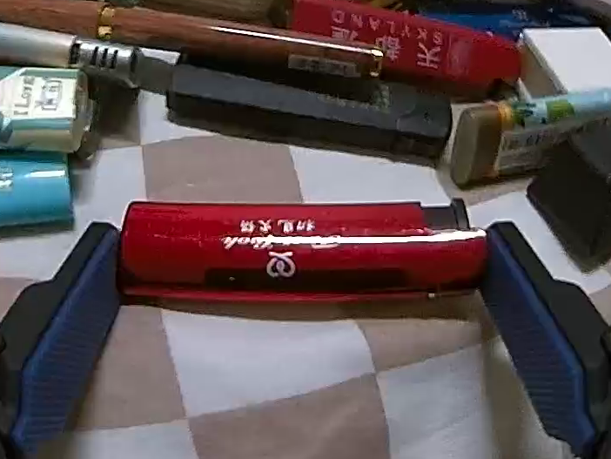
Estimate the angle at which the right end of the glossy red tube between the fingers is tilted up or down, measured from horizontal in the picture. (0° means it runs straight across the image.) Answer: Up by 1 deg.
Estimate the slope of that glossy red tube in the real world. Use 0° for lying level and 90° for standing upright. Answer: 9 deg.
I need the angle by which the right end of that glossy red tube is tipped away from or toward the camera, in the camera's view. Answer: Away from the camera by 2 deg.
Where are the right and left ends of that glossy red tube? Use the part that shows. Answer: x=485, y=243 and x=119, y=251
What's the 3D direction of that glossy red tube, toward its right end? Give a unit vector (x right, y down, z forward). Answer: [1.00, -0.02, 0.03]
